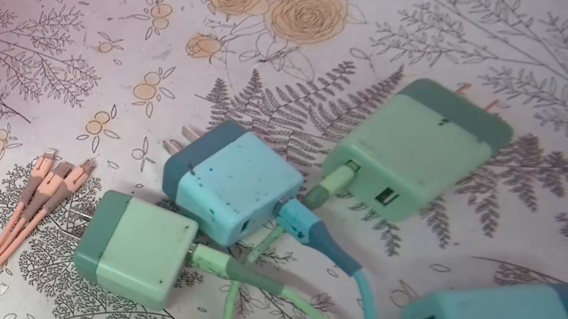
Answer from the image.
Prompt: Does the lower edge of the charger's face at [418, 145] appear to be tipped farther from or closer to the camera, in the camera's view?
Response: closer

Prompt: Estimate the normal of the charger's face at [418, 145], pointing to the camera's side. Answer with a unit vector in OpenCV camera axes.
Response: x=0.23, y=-0.47, z=-0.85

